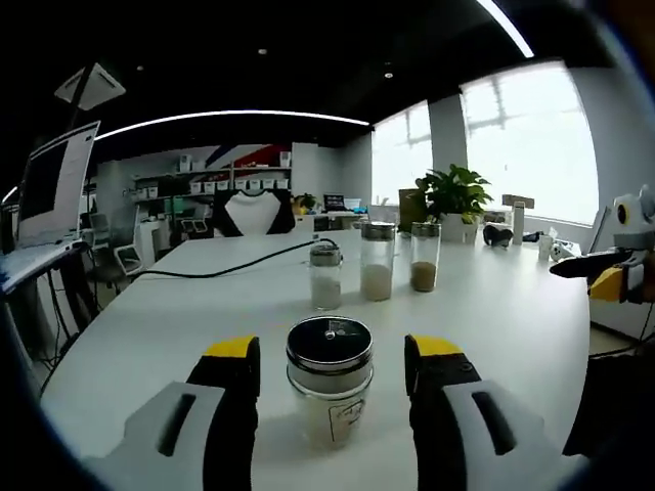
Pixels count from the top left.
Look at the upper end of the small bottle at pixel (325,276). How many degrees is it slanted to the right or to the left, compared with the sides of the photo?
2° left
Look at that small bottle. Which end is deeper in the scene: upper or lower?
Lower
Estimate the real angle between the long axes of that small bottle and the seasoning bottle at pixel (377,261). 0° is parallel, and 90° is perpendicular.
1°
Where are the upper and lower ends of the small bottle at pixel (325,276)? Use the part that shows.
(324,243) and (326,309)
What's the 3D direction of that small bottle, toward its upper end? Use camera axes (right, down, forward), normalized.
[-0.02, -0.98, -0.19]
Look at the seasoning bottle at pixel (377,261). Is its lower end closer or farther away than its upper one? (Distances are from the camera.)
Farther away
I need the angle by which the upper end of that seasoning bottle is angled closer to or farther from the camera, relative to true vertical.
1° closer
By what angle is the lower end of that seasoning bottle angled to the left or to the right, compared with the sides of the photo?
3° left
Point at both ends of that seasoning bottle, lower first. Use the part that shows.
(374,300) and (378,222)
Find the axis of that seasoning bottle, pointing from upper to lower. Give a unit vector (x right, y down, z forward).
[0.01, 0.98, 0.21]
